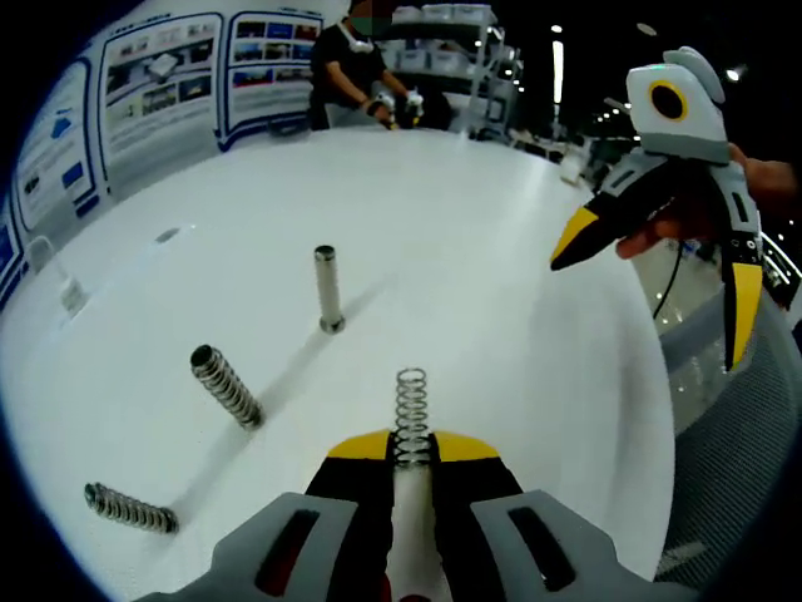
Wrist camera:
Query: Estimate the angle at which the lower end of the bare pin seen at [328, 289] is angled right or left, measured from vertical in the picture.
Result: right by 6 deg
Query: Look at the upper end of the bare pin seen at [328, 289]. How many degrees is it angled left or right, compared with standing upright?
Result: 0 deg
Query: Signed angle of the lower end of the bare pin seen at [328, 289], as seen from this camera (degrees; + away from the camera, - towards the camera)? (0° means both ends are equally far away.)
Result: 43
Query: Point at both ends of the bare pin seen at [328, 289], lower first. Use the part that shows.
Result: [333, 333] and [324, 245]
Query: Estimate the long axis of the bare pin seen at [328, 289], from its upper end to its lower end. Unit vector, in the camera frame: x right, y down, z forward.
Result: x=-0.11, y=0.72, z=0.69
